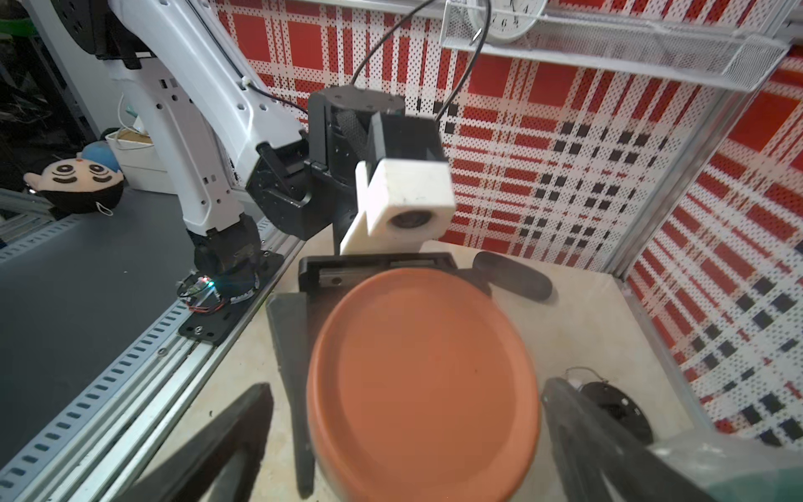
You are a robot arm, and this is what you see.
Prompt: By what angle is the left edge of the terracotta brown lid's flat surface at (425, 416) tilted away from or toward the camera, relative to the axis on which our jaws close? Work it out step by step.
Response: Normal (right, down, forward): x=0.15, y=-0.76, z=-0.64
Line between the fingertips: x=1.00, y=0.01, z=-0.01
Result: toward the camera by 9 degrees

